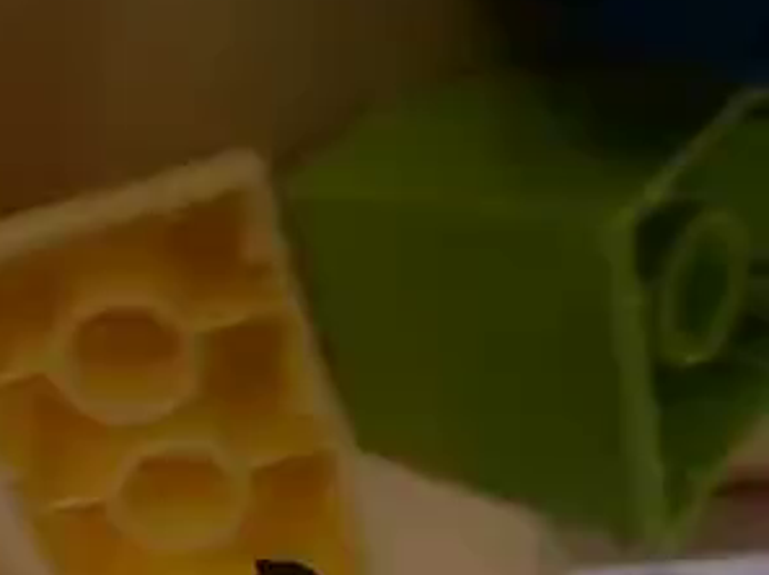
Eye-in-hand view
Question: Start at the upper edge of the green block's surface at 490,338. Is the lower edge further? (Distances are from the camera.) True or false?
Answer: true

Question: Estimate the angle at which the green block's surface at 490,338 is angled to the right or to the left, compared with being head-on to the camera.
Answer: to the left by 25°

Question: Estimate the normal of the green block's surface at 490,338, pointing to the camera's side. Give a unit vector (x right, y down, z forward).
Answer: [-0.43, 0.48, -0.76]

